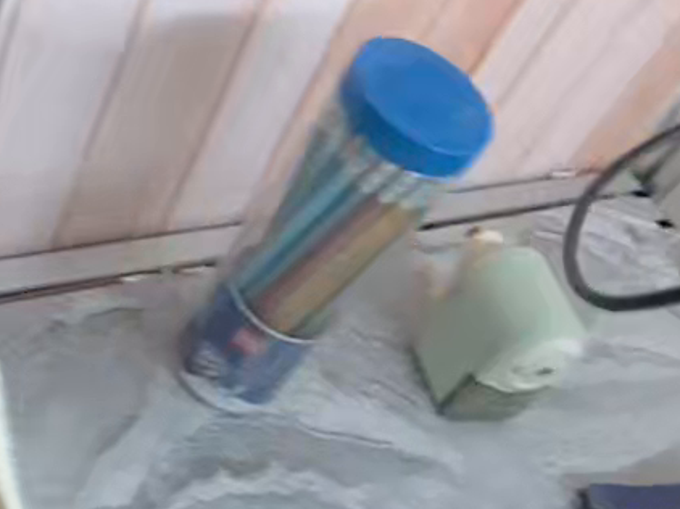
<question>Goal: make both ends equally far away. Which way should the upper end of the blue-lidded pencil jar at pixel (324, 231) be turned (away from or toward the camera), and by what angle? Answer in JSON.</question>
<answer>{"turn": "away", "degrees": 40}</answer>
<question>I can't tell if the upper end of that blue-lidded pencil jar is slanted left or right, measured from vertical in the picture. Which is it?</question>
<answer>Right.</answer>
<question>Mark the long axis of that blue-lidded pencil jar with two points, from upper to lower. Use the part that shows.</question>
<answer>(447, 59) and (205, 397)</answer>
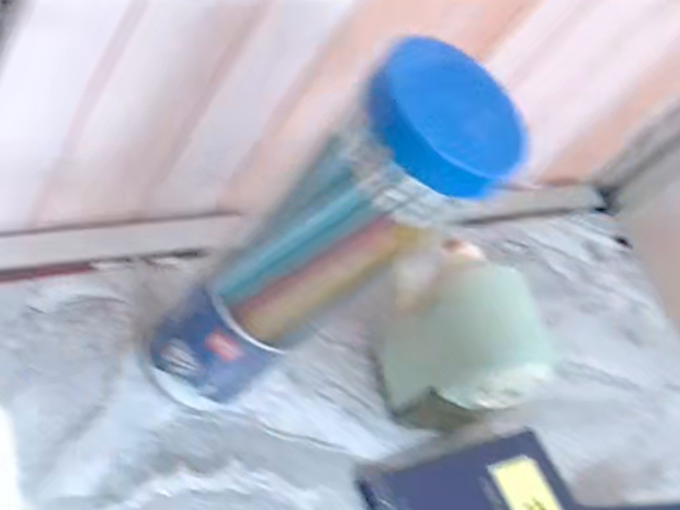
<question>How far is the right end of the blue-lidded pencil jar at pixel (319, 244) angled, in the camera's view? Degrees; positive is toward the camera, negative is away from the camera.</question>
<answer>39</answer>
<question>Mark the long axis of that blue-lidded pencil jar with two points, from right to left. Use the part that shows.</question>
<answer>(493, 78) and (167, 389)</answer>
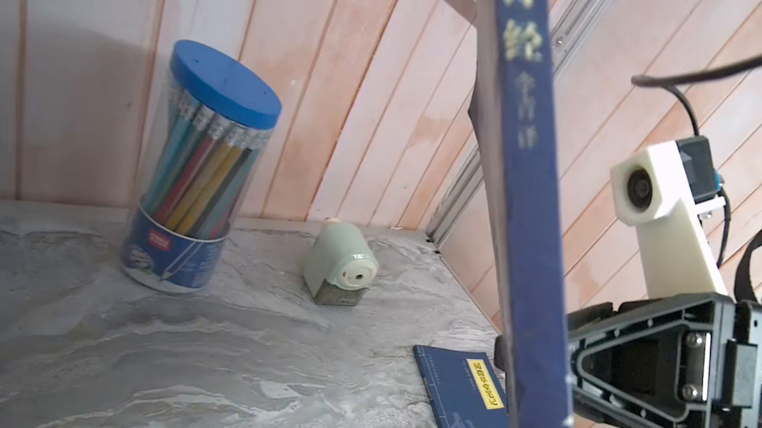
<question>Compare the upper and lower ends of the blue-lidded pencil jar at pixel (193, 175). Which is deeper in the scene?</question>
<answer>Lower.</answer>
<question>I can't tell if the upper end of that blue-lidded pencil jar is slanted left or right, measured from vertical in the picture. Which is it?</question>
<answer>Right.</answer>
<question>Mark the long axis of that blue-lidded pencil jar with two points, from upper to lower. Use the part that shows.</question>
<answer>(230, 56) and (158, 289)</answer>
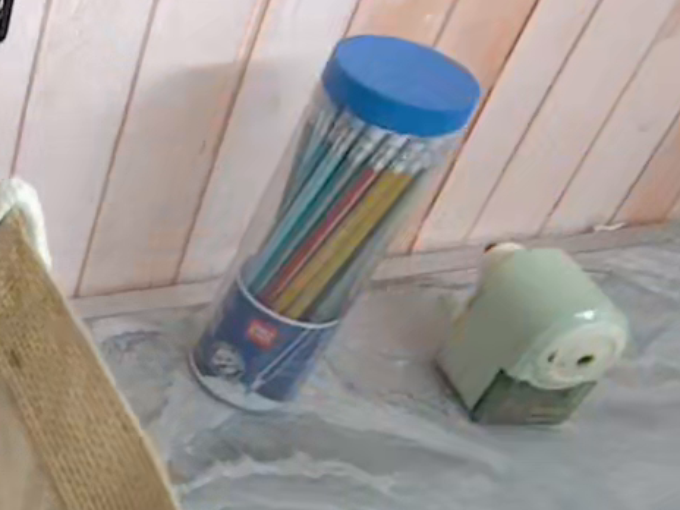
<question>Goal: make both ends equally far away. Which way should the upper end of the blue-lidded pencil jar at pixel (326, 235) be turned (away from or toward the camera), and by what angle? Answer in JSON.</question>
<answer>{"turn": "away", "degrees": 32}</answer>
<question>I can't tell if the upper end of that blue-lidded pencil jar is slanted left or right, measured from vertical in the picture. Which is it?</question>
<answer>Right.</answer>
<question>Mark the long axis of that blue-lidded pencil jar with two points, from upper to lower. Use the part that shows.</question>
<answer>(433, 48) and (229, 403)</answer>
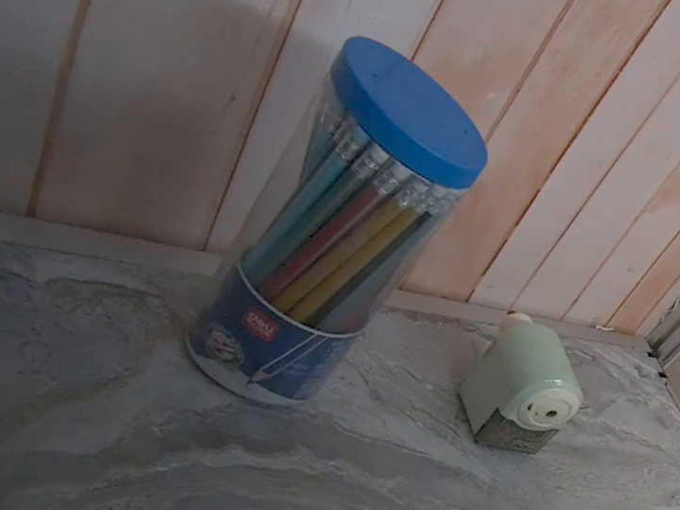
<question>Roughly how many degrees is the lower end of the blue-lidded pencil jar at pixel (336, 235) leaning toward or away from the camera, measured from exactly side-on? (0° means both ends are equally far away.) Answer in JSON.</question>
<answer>{"direction": "away", "degrees": 37}</answer>
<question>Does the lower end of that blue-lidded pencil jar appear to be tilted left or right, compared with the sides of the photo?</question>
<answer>Left.</answer>
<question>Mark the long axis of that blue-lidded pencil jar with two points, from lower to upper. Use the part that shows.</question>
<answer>(241, 394) and (430, 77)</answer>
